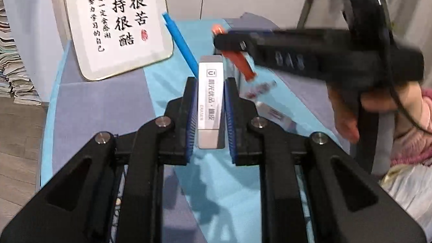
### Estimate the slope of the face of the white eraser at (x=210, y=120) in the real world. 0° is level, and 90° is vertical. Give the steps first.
Normal (right, down, forward): (-0.02, -0.08, -1.00)
Up: (0.15, -0.58, -0.80)
Result: 33 degrees.

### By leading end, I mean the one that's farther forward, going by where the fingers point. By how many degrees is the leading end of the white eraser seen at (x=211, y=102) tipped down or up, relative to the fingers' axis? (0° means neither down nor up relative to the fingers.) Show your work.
Ends: upper (x=212, y=55); lower (x=211, y=149)
Axis, lower to upper (right, down, forward): (0.00, -0.99, 0.12)
Fingers: (-0.02, -0.65, 0.76)
Result: Up by 42 degrees.

